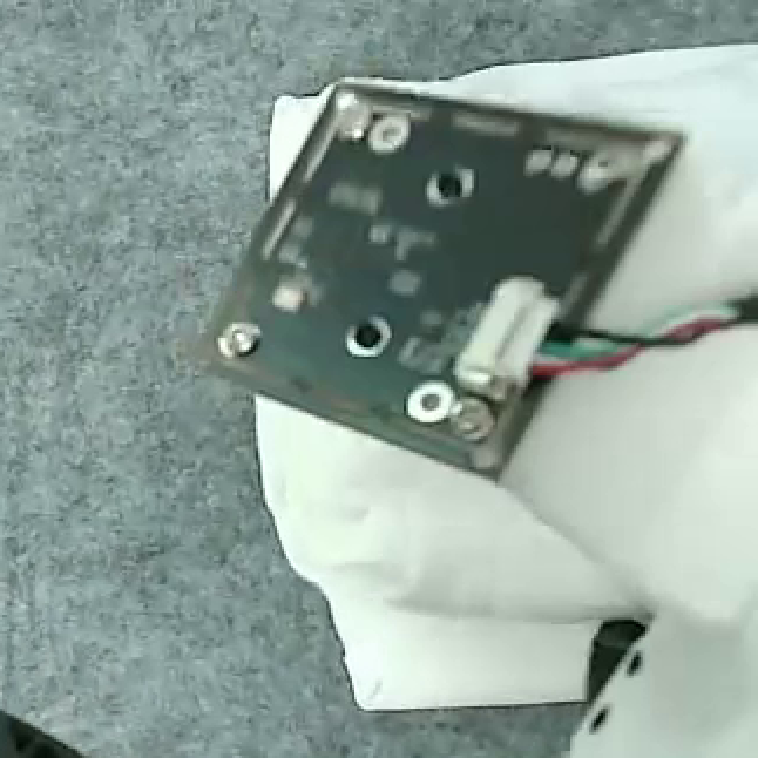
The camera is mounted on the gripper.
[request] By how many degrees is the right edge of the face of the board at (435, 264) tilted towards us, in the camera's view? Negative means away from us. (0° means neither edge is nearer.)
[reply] 10
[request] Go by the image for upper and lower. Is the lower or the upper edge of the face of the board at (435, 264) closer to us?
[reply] the lower edge
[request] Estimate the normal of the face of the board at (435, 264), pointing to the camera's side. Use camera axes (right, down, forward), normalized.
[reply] x=-0.19, y=-0.26, z=-0.95
